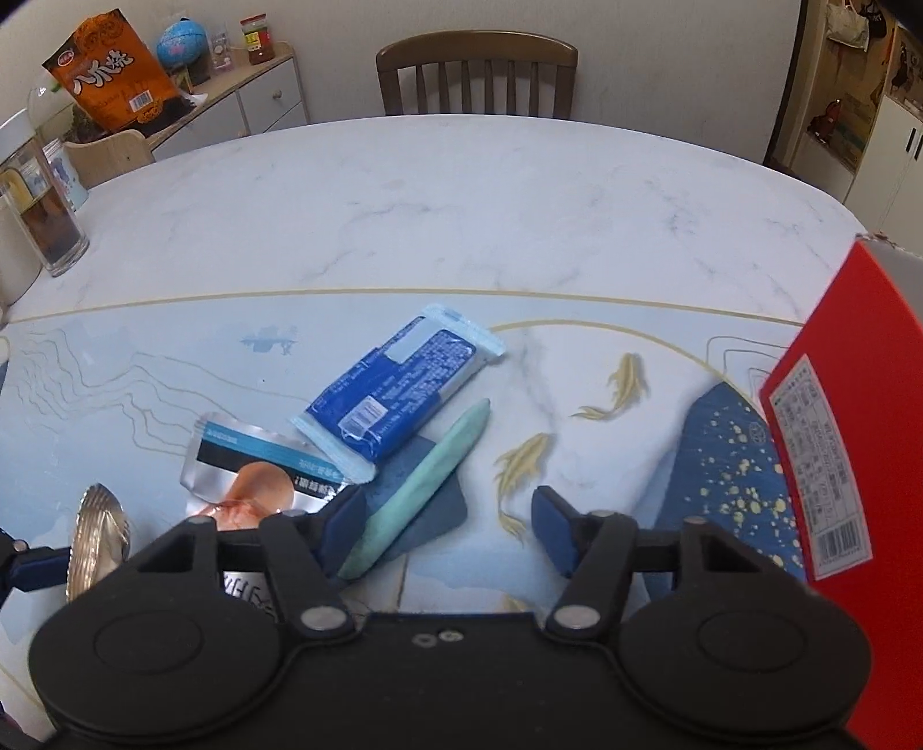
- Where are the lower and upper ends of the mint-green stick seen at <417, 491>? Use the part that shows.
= <342, 579> and <491, 401>
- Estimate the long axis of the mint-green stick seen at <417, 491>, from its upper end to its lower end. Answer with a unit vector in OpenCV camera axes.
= (-0.59, 0.66, -0.47)
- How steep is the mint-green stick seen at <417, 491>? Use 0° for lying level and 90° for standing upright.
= 0 degrees
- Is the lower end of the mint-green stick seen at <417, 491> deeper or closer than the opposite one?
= Closer
